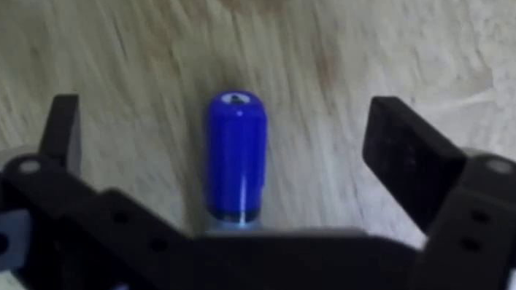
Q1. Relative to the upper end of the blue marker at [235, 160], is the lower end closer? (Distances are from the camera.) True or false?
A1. false

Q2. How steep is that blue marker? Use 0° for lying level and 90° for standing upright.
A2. 4 deg

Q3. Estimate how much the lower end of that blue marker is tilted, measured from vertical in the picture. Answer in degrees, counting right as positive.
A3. -2

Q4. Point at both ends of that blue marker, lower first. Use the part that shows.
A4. [232, 232] and [237, 91]

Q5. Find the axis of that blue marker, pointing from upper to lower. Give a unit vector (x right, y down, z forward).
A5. (-0.06, 0.92, 0.39)

